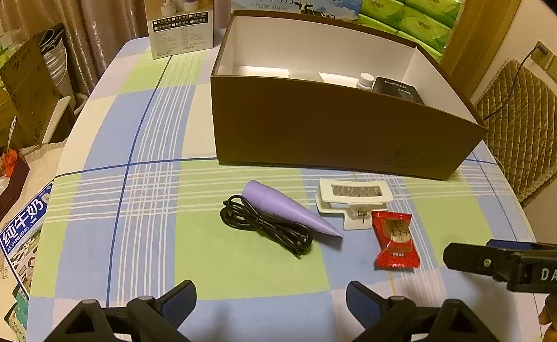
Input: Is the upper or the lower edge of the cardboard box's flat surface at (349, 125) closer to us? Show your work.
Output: Normal (right, down, forward): x=0.04, y=0.78, z=-0.62
Result: The upper edge
